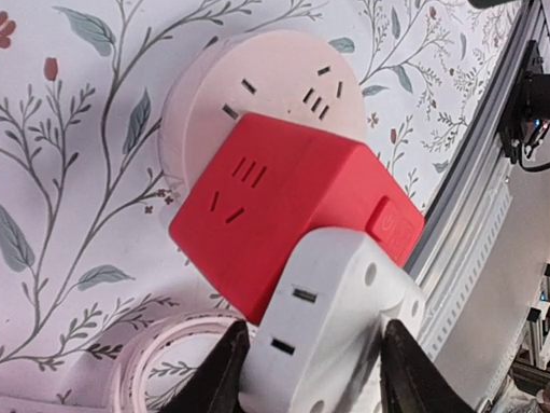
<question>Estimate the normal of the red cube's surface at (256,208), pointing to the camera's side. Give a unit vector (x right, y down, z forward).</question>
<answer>[-0.60, -0.42, -0.68]</answer>
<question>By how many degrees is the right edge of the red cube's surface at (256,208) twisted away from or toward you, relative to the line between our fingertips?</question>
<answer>32 degrees toward me</answer>
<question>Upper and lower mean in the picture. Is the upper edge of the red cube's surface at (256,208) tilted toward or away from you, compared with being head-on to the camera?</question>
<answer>away from me</answer>
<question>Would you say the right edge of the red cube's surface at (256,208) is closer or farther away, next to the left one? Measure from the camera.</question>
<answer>closer</answer>
